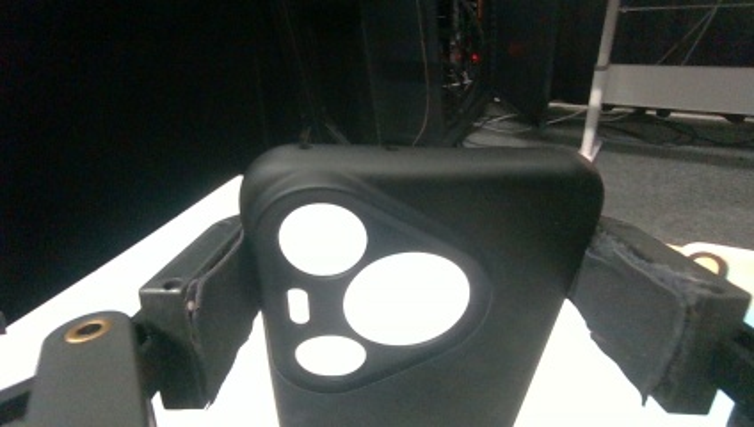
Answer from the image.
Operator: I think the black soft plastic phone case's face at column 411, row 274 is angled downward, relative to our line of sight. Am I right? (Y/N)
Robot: Y
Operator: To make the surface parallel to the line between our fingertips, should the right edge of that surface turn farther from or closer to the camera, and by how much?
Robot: turn it 3 degrees closer to the camera
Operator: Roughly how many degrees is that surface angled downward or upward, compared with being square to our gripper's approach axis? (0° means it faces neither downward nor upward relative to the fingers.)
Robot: 6 degrees downward
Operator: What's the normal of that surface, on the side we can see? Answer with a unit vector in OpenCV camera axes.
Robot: [0.06, 0.41, -0.91]
